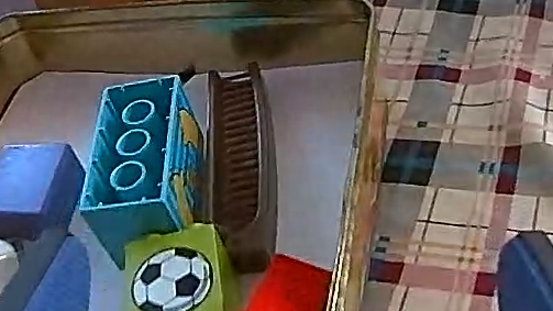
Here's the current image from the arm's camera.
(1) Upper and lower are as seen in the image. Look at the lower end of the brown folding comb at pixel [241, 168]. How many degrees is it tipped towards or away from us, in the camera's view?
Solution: 44° towards us
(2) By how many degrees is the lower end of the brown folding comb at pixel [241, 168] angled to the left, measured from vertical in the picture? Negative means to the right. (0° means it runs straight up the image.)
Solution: -2
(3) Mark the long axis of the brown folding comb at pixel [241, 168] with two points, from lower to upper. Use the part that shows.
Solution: [245, 271] and [237, 65]
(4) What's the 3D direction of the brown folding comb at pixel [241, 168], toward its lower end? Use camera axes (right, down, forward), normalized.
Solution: (0.06, 0.73, -0.69)
